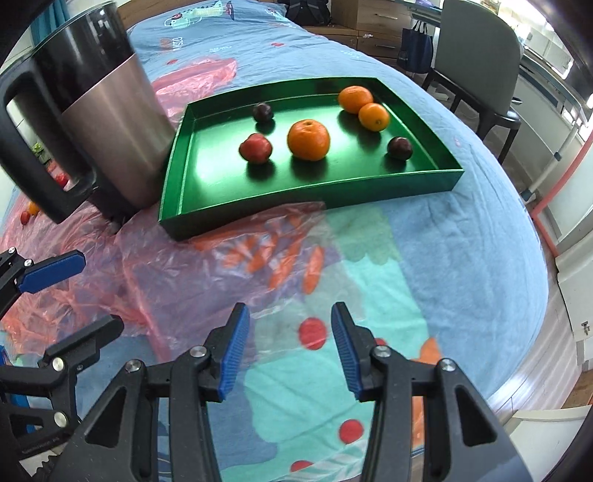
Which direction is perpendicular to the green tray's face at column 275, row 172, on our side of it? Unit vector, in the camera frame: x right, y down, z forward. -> x=-0.04, y=-0.46, z=-0.89
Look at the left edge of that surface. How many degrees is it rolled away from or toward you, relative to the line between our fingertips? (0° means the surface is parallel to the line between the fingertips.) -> 4 deg away
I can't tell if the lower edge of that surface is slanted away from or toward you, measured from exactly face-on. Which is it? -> toward
